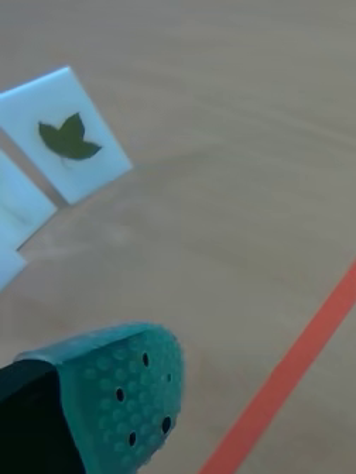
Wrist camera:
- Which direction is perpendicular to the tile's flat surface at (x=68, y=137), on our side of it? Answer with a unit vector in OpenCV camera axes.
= x=0.52, y=0.44, z=-0.73
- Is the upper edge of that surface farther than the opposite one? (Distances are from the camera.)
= Nope.
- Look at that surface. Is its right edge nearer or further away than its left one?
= Further away.
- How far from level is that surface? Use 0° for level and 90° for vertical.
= 87 deg.
